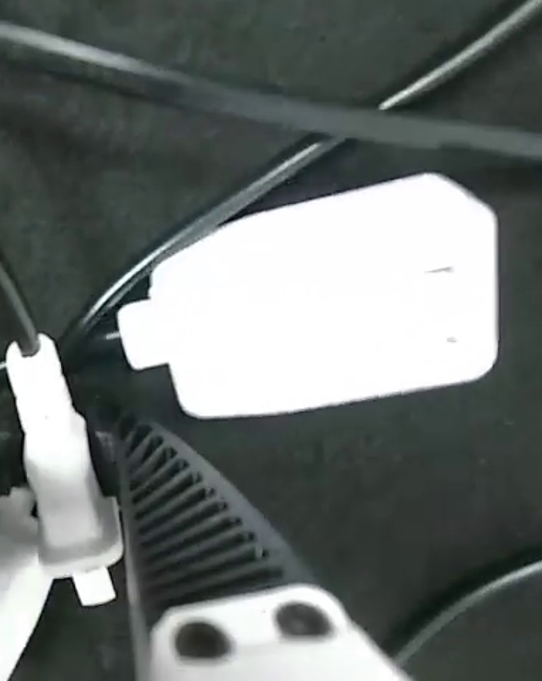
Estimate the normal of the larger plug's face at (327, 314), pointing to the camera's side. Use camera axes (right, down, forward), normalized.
x=0.19, y=0.33, z=-0.92

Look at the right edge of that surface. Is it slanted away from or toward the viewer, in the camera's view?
Away.

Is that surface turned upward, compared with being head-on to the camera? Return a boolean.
False

